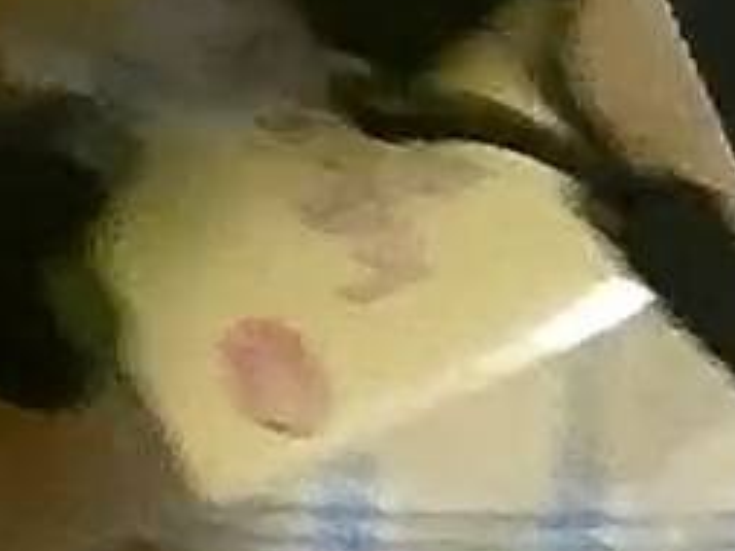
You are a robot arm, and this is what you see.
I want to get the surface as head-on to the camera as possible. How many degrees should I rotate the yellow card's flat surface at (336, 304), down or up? turn it up by 2°
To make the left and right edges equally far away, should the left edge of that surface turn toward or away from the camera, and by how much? turn it toward the camera by 5°
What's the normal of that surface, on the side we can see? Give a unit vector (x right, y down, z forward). (-0.07, 0.01, -1.00)
